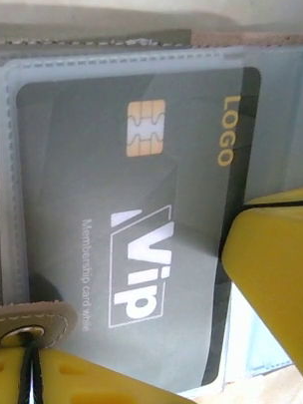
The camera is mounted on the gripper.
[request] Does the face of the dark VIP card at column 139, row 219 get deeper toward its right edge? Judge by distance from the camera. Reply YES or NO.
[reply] YES
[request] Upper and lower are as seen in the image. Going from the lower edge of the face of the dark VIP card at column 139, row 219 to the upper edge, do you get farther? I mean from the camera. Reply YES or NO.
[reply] NO
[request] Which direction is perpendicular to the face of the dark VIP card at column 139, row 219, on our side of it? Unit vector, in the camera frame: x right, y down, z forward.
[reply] x=0.54, y=0.27, z=-0.80
